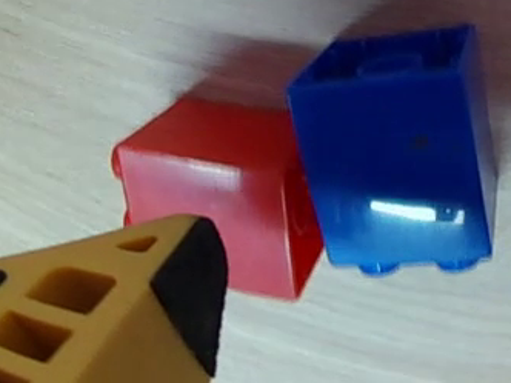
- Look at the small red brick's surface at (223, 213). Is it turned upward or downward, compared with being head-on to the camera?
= down
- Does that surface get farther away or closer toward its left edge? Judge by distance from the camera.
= farther away
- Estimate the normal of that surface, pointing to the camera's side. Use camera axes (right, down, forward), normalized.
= (-0.39, 0.41, -0.82)
